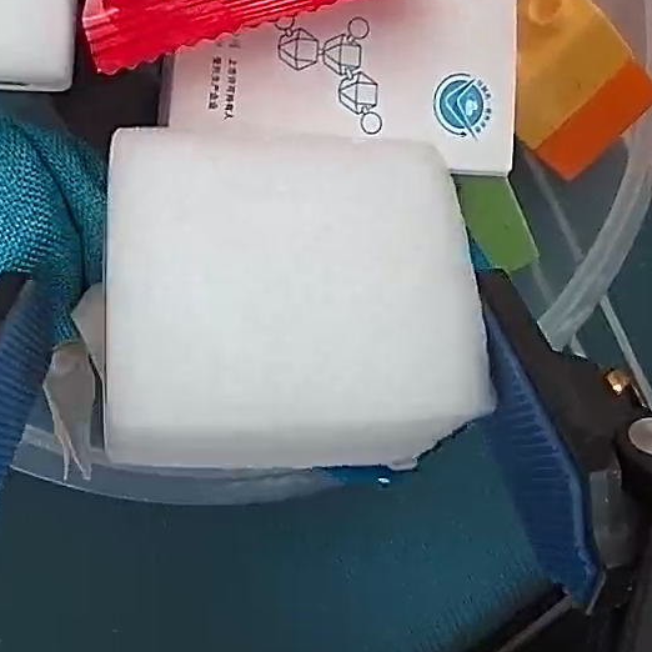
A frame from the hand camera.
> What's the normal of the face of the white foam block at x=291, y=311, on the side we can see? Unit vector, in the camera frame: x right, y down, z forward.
(0.21, -0.19, -0.96)
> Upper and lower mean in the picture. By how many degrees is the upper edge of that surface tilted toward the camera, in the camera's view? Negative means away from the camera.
-12
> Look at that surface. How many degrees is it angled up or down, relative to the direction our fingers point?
up by 45 degrees
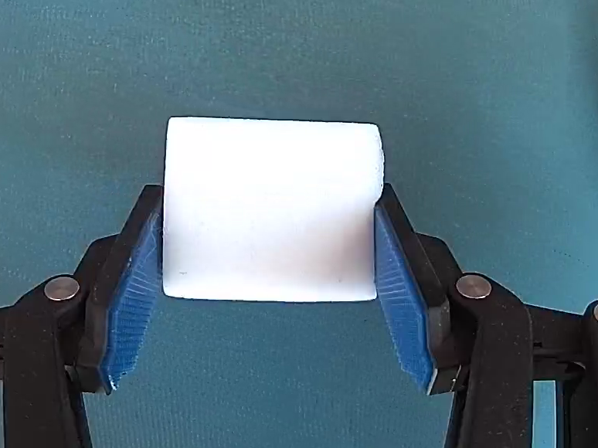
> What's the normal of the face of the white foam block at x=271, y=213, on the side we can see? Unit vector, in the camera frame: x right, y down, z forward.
(0.19, 0.09, -0.98)
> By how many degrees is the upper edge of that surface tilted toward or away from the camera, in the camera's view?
toward the camera by 4 degrees
